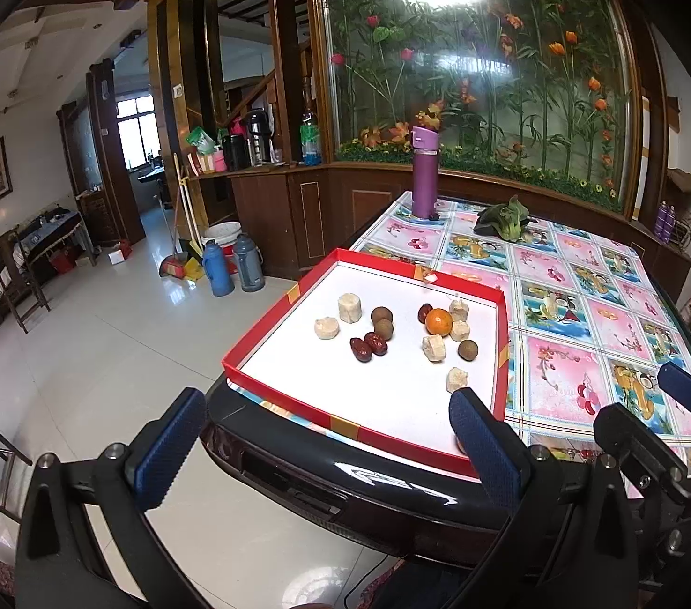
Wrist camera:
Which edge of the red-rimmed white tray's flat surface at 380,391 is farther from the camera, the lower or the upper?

upper

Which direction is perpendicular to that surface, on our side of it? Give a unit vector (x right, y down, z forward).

[0.01, -0.79, -0.61]

